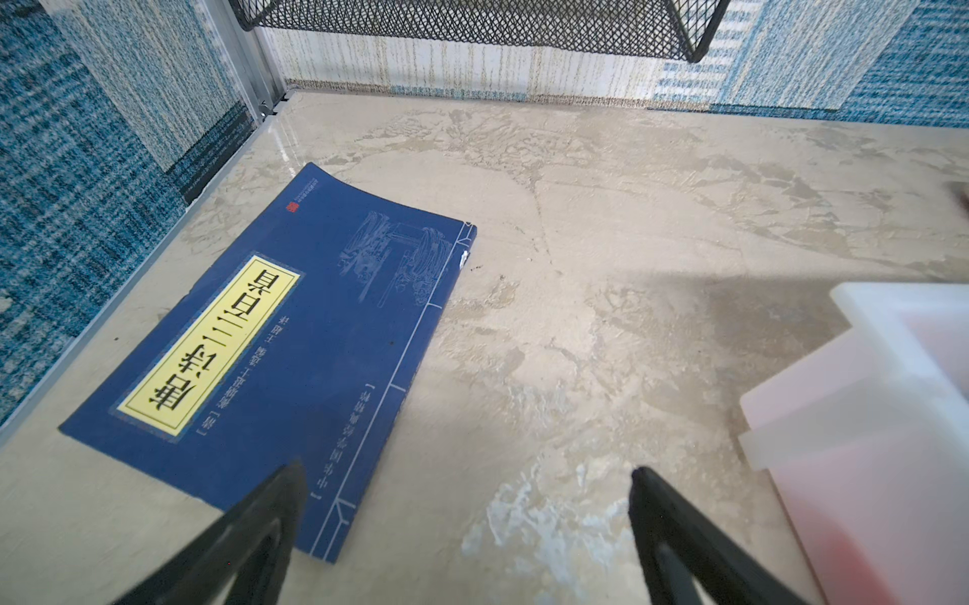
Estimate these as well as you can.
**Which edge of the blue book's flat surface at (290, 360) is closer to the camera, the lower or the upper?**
lower

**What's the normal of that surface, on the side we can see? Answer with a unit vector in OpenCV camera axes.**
(0.13, -0.56, -0.82)

